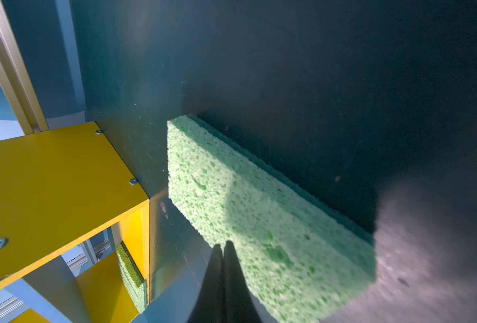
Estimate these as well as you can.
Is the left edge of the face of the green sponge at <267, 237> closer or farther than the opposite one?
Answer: Farther
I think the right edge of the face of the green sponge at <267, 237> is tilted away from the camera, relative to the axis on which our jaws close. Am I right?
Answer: No
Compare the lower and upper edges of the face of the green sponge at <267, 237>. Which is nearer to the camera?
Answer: The upper edge
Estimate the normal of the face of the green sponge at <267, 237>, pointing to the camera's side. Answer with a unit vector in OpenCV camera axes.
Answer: x=-0.58, y=0.31, z=-0.75
